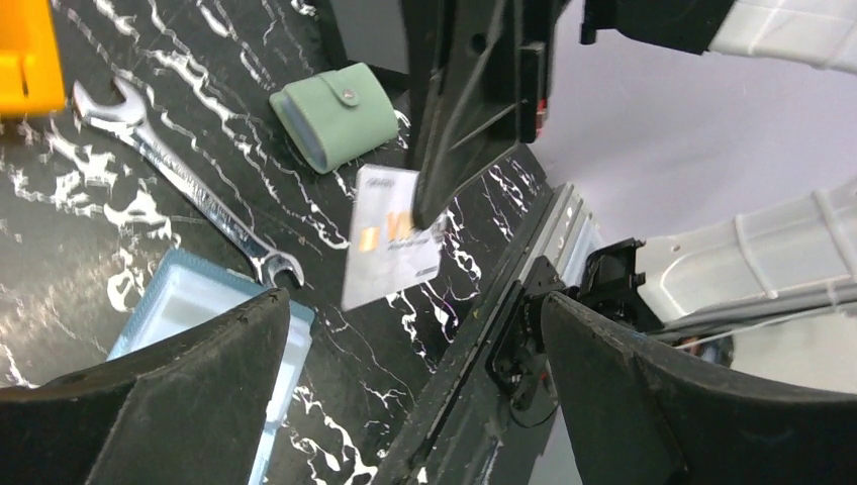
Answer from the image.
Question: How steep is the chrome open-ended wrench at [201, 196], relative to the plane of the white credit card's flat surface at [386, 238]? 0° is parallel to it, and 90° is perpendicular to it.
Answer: 36°

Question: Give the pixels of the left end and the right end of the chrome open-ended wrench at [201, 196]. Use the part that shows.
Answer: [82, 77] and [296, 290]

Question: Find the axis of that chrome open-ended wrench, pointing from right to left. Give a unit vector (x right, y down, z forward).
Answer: (-0.62, -0.73, -0.28)

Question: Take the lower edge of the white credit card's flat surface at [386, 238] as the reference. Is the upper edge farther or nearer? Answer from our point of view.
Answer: nearer

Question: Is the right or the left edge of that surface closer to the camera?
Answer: left

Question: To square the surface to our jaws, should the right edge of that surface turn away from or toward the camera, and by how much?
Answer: turn it toward the camera by 61°

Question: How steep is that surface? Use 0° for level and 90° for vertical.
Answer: 35°

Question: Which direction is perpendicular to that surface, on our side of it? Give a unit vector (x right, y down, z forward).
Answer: (0.88, 0.21, -0.42)

